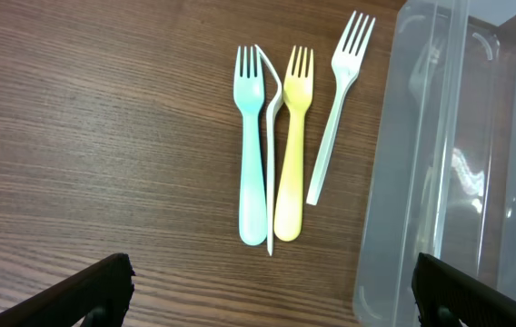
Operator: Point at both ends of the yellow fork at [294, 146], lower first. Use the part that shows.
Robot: [287, 241] and [302, 47]
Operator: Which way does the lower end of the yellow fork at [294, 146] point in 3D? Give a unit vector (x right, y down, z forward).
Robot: (-0.10, 0.98, -0.14)
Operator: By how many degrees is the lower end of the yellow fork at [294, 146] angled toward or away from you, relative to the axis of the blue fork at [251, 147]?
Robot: 3° toward
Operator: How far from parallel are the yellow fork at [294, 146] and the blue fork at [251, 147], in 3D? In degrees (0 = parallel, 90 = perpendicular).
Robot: 7°
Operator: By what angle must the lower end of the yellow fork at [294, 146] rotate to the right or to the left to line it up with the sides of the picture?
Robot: turn it 5° right
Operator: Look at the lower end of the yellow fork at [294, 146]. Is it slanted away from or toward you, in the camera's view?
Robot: toward
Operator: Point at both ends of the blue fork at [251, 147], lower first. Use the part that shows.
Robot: [253, 244] and [248, 46]
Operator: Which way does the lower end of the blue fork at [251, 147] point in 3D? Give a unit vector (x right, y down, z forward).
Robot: (0.03, 0.99, -0.11)
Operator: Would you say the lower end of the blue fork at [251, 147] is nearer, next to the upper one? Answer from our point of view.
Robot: yes
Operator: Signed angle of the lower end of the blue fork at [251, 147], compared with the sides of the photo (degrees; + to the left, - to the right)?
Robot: -2
